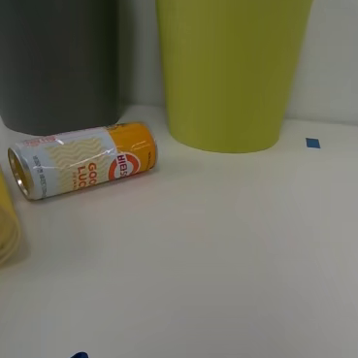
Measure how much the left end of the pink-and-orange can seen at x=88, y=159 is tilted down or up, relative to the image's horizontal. 13 degrees down
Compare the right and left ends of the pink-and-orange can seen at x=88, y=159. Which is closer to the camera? Left
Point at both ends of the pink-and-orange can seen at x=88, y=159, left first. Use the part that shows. x=13, y=176 and x=155, y=143
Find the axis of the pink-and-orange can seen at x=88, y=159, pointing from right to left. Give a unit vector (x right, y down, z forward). [-0.83, 0.26, -0.50]
